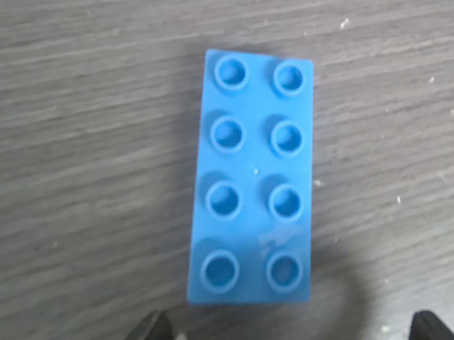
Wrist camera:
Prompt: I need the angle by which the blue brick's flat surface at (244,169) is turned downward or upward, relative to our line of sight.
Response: Upward by 8°

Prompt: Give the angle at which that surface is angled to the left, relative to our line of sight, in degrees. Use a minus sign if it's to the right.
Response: -3

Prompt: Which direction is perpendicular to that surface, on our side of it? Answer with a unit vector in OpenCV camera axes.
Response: (0.00, -0.14, -0.99)

